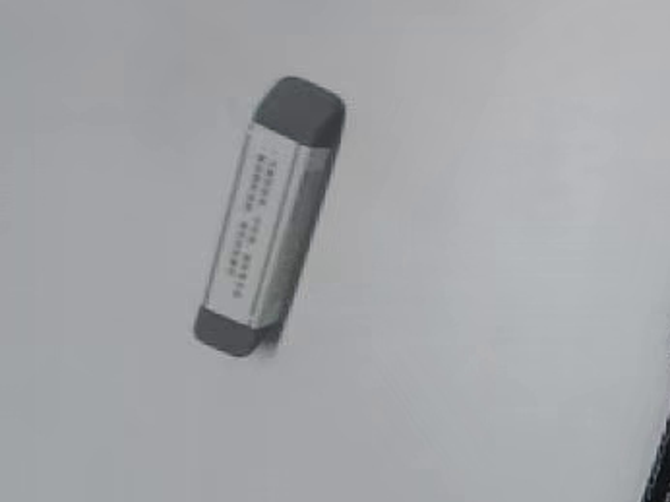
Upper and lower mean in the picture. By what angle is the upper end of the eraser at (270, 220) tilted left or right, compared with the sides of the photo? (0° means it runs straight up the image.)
Right by 16 degrees.

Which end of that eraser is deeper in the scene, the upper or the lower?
The lower end.

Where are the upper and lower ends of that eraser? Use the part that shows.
(308, 82) and (232, 354)

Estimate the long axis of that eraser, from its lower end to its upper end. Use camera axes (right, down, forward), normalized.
[0.29, -0.93, -0.22]

